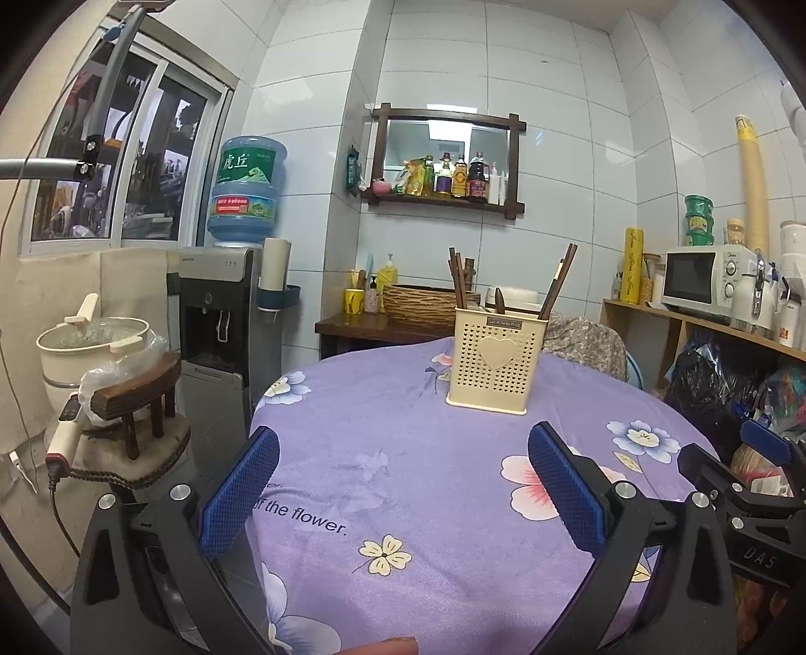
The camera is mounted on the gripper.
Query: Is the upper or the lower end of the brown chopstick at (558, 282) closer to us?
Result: The upper end.
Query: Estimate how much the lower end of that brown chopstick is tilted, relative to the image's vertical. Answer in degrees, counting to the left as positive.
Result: 24
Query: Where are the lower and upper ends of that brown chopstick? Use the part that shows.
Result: (541, 320) and (574, 243)
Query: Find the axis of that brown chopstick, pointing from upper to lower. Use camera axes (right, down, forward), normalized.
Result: x=-0.26, y=0.85, z=0.46
